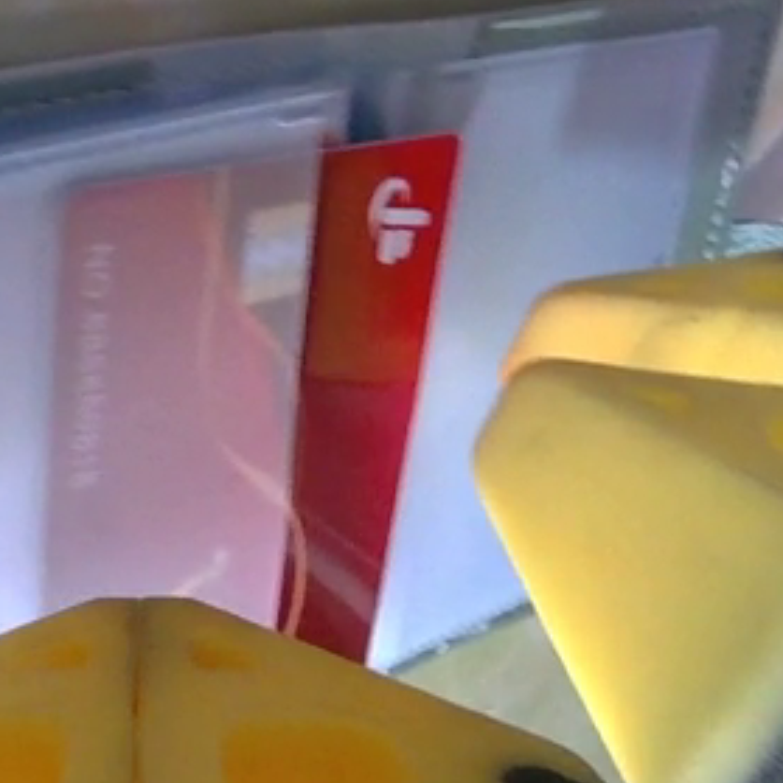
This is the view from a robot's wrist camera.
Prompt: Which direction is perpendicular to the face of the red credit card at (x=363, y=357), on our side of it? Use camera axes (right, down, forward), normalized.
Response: [0.51, 0.50, -0.70]

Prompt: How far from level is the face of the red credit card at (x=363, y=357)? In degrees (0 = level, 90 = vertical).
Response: 10°

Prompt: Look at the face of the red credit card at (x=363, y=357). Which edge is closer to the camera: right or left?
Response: left

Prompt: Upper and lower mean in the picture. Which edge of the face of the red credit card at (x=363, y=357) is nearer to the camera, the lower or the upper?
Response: upper

